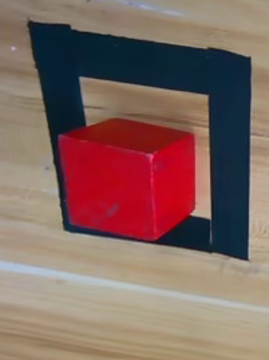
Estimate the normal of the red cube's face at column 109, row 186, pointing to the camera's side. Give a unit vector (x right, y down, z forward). (-0.53, 0.30, -0.79)
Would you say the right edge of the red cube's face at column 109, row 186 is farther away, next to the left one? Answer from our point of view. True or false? false
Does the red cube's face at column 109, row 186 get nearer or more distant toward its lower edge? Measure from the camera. more distant
